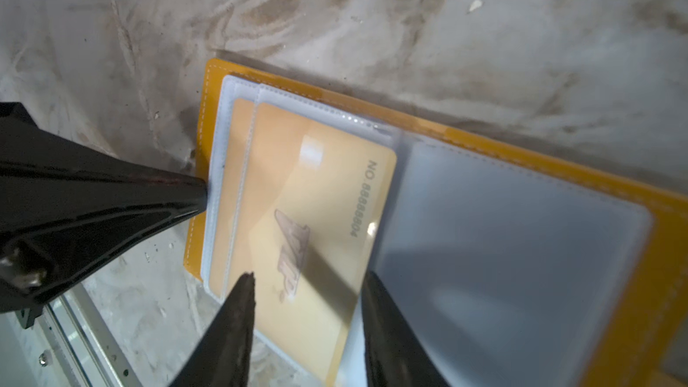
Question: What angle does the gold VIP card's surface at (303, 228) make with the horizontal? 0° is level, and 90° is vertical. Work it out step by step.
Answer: Normal (right, down, forward): [-0.37, 0.27, -0.89]
Up: [-0.38, 0.28, -0.88]
Result: 1°

